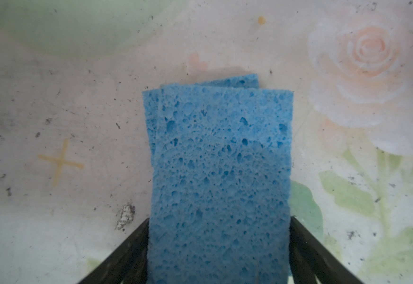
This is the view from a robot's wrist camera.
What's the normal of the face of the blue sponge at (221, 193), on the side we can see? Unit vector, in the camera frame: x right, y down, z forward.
x=-0.08, y=-0.05, z=-1.00

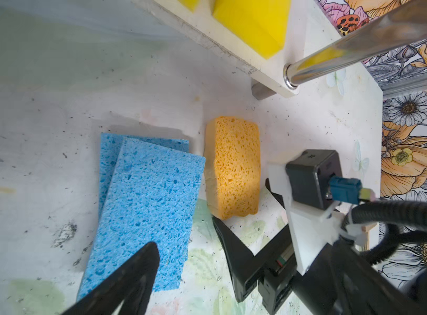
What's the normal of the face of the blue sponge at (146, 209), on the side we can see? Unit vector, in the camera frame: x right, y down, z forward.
x=0.44, y=-0.02, z=-0.90

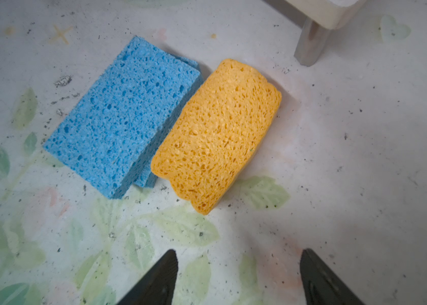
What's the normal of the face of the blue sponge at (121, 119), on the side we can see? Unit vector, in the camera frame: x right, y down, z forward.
x=-0.19, y=-0.26, z=-0.95

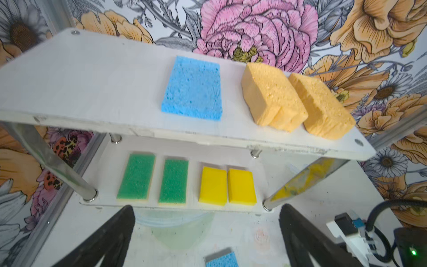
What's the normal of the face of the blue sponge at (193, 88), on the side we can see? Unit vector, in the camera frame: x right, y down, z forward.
x=0.23, y=-0.63, z=-0.74

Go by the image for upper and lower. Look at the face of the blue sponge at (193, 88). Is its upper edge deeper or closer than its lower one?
Deeper.

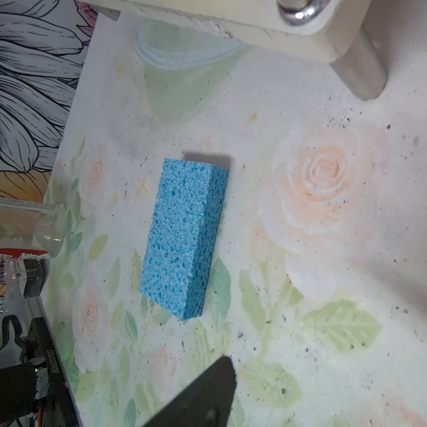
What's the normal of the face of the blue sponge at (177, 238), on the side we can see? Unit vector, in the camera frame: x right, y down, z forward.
x=-0.82, y=-0.13, z=-0.55

